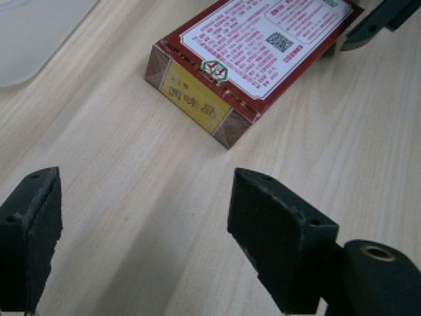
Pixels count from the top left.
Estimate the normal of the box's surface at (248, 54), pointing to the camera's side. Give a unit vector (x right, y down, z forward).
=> [0.36, -0.45, -0.82]
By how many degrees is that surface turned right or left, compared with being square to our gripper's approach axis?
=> Right by 8°.
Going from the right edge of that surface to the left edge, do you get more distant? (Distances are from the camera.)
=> No.
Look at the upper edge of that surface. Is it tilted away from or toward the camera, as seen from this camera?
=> Away.
